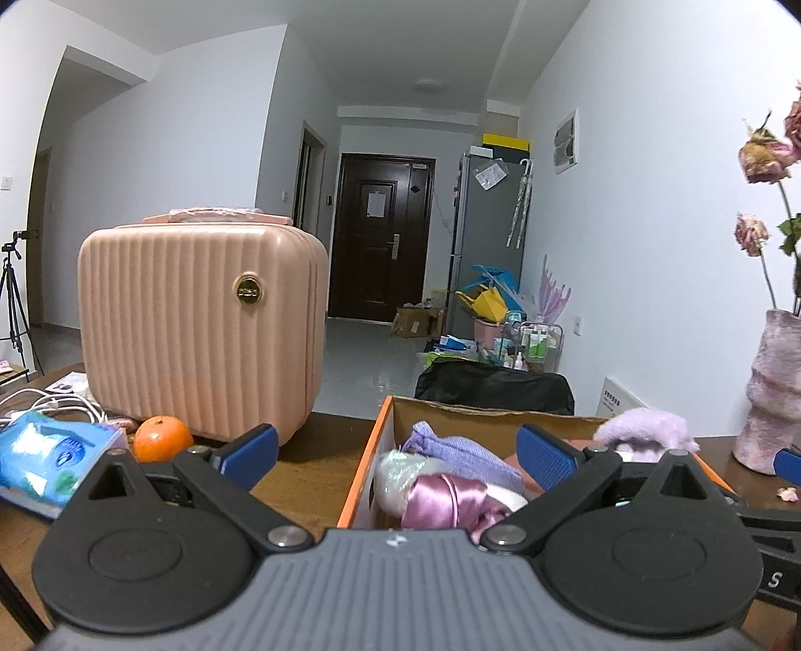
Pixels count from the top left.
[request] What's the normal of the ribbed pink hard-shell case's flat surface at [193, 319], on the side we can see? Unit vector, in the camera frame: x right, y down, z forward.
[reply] [-0.01, 0.20, -0.98]
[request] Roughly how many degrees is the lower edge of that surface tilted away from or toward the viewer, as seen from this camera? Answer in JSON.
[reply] {"direction": "away", "degrees": 13}
